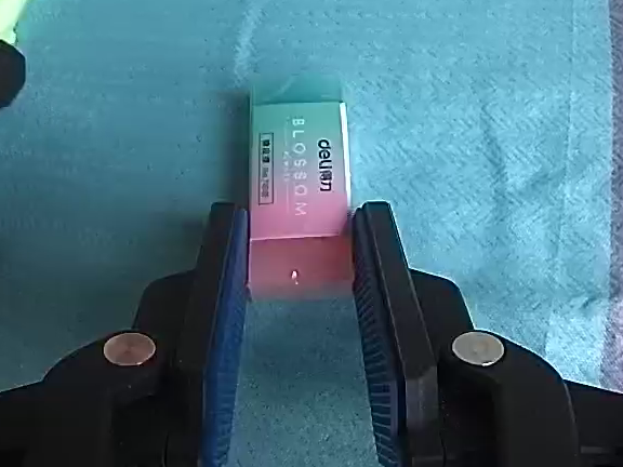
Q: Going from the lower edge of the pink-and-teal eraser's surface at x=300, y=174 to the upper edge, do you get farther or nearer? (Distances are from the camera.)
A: Farther
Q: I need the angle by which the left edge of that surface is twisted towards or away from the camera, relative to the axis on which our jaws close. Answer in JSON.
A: {"direction": "away", "degrees": 1}
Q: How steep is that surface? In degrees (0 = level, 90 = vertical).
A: 10°
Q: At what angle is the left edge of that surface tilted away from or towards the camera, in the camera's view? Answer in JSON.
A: {"direction": "away", "degrees": 1}
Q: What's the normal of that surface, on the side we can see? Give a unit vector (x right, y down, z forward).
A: (0.00, -0.43, -0.90)
